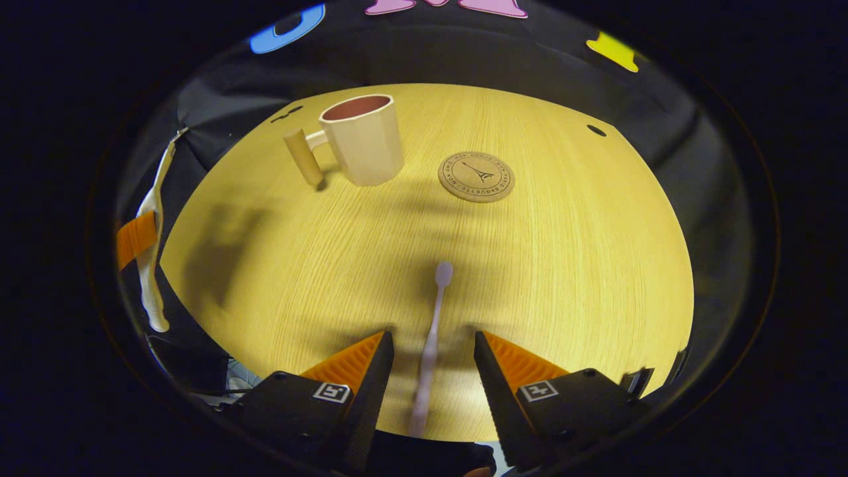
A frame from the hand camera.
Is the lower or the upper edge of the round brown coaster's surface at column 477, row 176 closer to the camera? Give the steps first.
Normal (right, down, forward): [-0.08, -0.49, -0.87]
Result: lower
